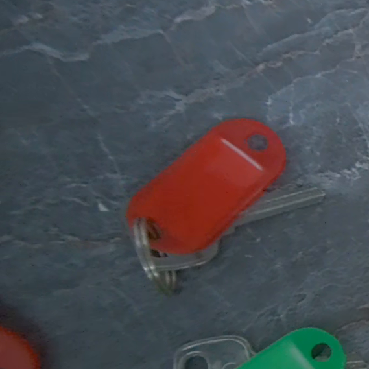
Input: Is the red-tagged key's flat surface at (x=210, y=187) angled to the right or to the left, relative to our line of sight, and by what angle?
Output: Left by 16°
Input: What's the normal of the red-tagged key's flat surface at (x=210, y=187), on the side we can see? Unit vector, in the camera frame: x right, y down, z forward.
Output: (-0.29, -0.25, -0.92)
